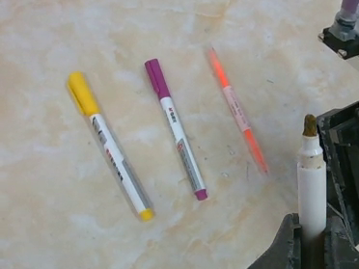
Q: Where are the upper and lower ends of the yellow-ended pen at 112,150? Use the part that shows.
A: 70,73 and 149,219
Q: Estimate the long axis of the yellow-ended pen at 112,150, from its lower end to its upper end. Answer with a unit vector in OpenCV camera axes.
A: x=-0.44, y=-0.83, z=0.34
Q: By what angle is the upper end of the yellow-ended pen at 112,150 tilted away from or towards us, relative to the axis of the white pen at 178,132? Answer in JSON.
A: {"direction": "none", "degrees": 0}
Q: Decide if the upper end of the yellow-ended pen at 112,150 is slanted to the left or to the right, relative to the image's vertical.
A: Left
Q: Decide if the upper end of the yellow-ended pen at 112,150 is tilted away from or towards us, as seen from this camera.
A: Away
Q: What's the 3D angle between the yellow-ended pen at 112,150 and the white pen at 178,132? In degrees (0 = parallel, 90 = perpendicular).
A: 8°
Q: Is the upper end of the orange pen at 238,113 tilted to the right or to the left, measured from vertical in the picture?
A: Left
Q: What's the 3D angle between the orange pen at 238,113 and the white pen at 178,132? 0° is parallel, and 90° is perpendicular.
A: 3°
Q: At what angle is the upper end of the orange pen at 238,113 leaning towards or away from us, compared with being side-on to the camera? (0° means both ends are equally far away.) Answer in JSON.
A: {"direction": "away", "degrees": 20}
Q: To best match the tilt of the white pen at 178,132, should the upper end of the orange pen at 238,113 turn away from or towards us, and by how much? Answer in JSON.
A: {"turn": "away", "degrees": 2}
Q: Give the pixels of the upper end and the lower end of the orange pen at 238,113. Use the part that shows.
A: 208,48 and 266,174
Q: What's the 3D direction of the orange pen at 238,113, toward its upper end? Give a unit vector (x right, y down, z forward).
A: x=-0.35, y=-0.87, z=0.34
